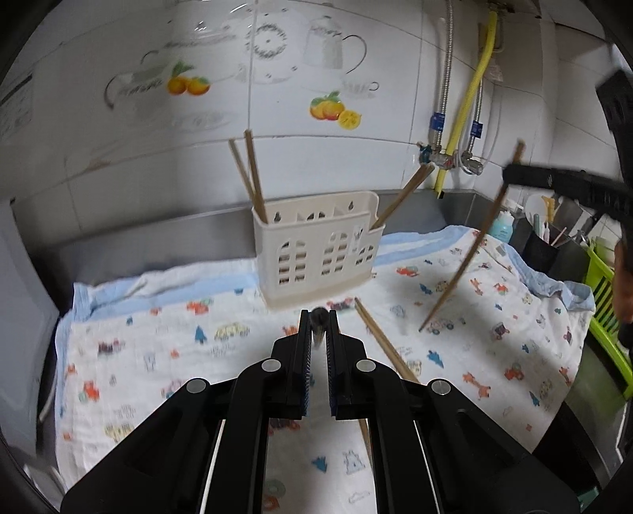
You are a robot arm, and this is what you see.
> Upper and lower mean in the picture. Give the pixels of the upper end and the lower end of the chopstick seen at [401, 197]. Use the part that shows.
[431, 163] and [371, 230]
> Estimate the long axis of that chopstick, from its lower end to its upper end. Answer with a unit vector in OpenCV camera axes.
(0.30, -0.44, -0.85)
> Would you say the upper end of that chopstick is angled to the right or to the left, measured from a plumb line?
to the right
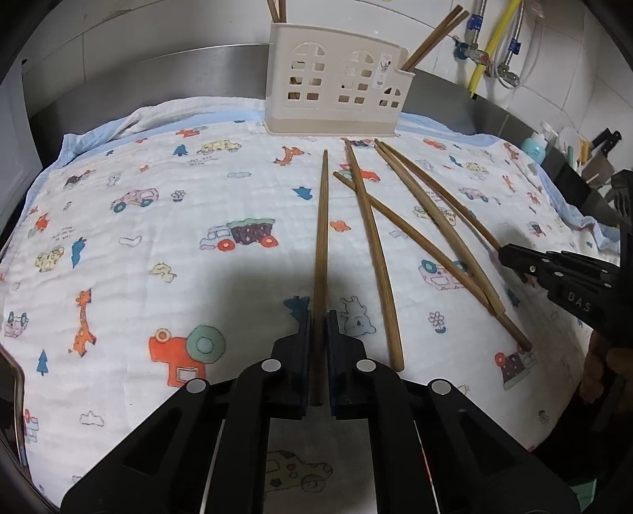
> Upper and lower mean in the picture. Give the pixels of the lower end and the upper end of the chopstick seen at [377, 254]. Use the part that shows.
[399, 371] and [345, 139]
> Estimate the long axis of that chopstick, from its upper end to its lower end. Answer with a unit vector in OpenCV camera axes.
(0.04, 0.80, -0.60)
